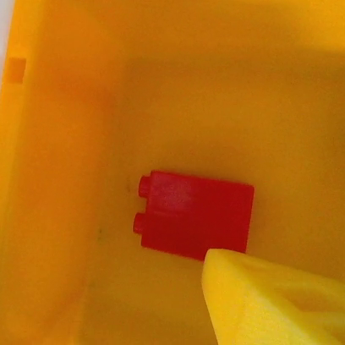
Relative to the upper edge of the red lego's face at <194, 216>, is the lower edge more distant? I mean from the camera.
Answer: yes
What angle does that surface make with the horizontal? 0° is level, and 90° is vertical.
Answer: 2 degrees
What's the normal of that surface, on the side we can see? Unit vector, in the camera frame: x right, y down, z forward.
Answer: (-0.08, 0.09, -0.99)
